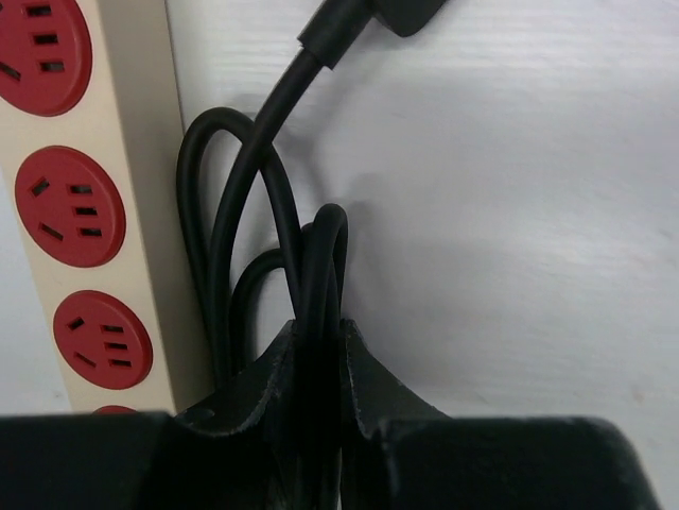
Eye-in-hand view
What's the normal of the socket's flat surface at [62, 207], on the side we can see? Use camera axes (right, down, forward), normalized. (-0.24, 0.32, -0.92)
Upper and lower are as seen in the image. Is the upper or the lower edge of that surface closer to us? Upper
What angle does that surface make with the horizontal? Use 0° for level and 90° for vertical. 1°
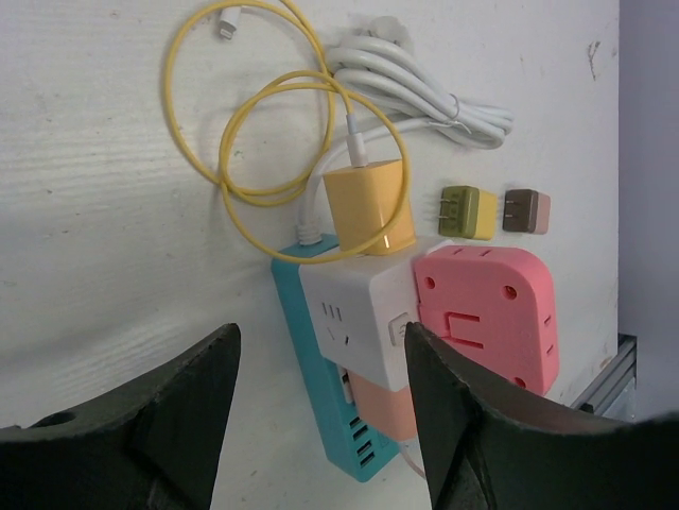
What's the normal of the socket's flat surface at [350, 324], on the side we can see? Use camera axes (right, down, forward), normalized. (-0.73, 0.36, -0.57)
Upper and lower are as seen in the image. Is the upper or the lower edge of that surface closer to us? Upper
